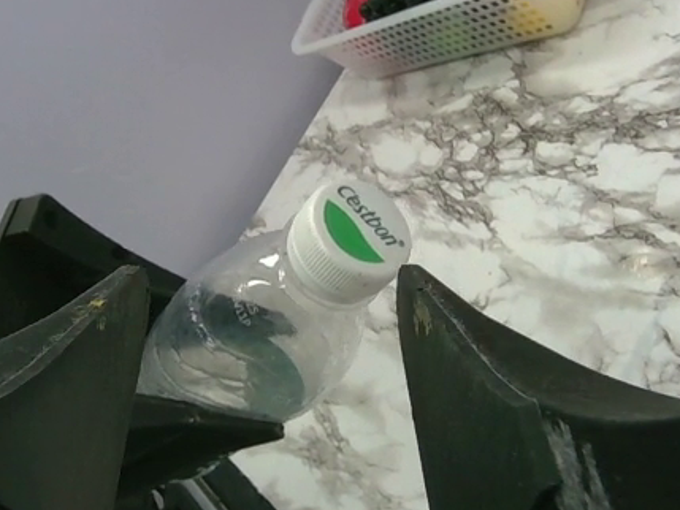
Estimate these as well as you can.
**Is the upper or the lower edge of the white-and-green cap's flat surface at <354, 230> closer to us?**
Lower.

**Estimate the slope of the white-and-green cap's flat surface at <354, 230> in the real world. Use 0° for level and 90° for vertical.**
66 deg.

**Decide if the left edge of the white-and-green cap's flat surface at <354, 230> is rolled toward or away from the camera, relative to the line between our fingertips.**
Toward.

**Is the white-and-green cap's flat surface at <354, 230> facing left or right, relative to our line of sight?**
Right.

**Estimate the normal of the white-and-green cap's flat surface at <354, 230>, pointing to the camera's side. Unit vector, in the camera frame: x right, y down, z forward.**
(0.44, -0.47, -0.77)

